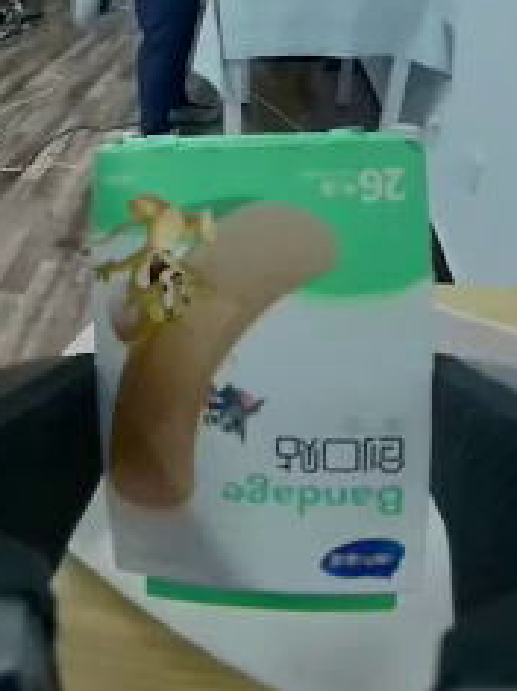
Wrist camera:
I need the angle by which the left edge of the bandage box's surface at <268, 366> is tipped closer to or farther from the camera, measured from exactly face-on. 3° farther from the camera
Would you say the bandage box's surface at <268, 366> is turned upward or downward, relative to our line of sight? downward
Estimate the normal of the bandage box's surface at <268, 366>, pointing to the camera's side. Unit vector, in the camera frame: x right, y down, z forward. (-0.06, 0.27, -0.96)
